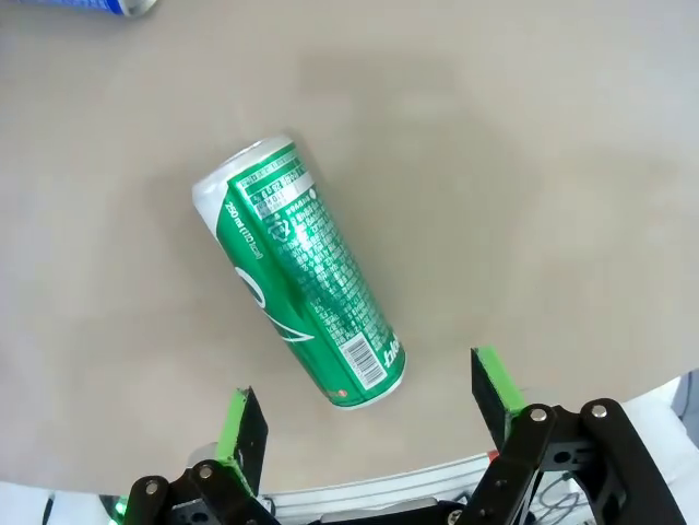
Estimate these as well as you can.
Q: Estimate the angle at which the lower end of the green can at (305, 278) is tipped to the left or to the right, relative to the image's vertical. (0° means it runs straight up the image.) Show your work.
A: Ends: lower (380, 399); upper (233, 156)
Result: 31 degrees right.
